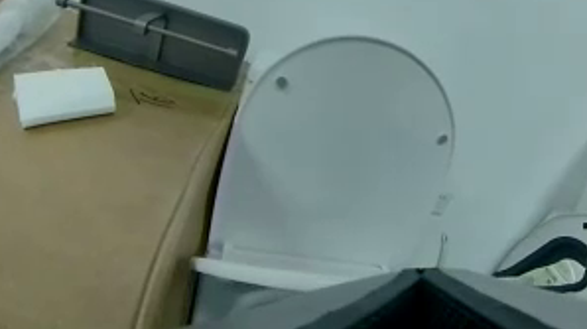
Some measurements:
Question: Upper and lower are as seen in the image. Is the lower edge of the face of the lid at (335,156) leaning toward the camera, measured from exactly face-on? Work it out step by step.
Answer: Normal (right, down, forward): (0.04, 0.46, -0.89)
Result: no

